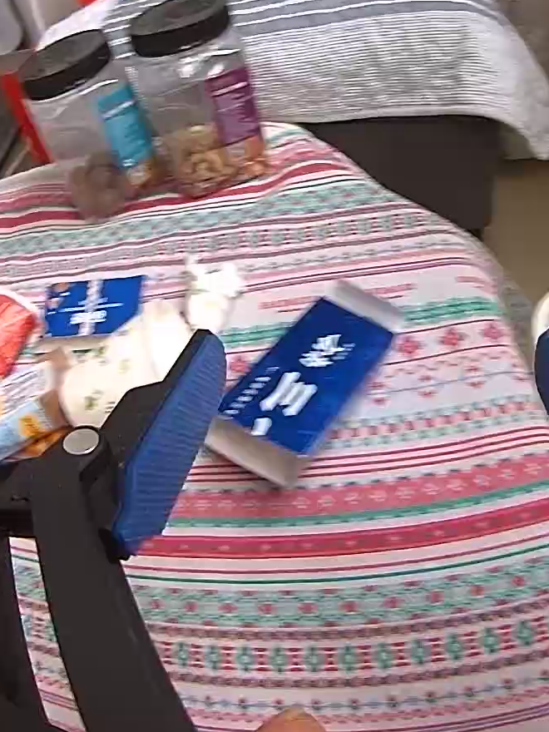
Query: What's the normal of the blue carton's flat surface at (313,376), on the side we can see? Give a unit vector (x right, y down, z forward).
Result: [-0.02, -0.62, -0.78]
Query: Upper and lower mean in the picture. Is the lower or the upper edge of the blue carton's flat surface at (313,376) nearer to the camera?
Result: Lower
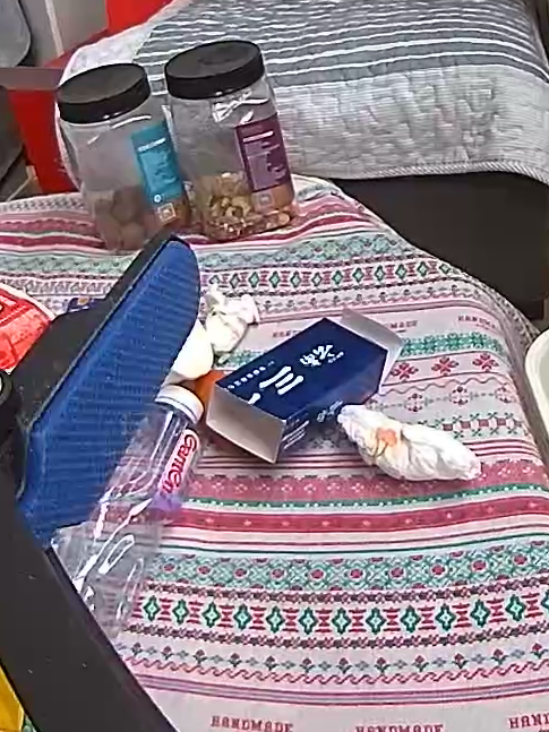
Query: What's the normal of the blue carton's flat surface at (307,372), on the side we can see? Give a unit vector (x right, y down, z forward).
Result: [0.01, -0.79, -0.62]
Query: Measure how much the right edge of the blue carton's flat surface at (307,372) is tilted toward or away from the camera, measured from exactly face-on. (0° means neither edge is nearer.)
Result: Away by 3 deg
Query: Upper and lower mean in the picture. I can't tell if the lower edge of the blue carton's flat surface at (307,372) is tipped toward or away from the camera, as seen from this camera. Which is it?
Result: Toward
